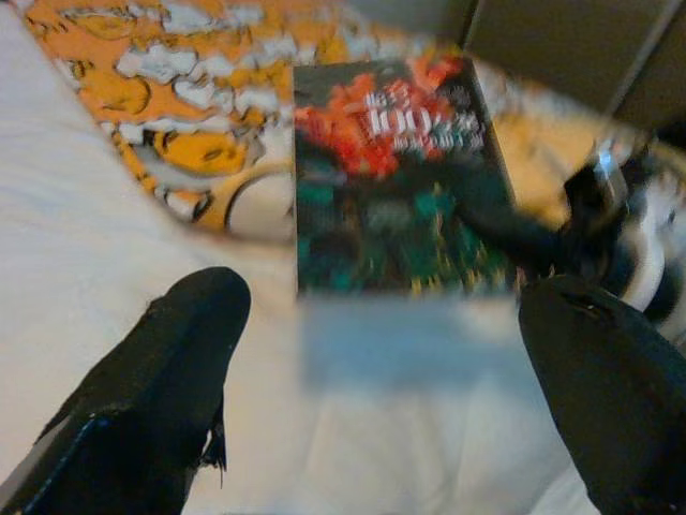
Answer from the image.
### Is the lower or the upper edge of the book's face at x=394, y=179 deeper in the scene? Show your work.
Normal (right, down, forward): x=-0.04, y=-0.45, z=-0.89
Result: upper

